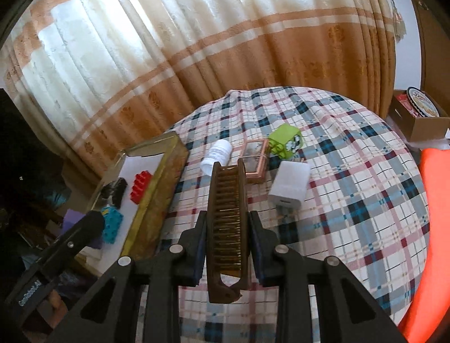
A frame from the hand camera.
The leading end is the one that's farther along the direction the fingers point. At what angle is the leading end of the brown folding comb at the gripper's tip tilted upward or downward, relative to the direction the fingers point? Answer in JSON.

{"direction": "up", "degrees": 41}

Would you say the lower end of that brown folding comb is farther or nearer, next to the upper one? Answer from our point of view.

nearer

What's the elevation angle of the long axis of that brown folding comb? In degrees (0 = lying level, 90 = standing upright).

7 degrees

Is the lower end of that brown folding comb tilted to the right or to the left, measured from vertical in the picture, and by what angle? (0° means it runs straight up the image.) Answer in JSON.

{"direction": "left", "degrees": 2}

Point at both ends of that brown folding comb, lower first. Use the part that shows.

(224, 303) and (229, 158)

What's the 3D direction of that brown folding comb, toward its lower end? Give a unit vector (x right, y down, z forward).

[-0.04, 0.82, -0.57]

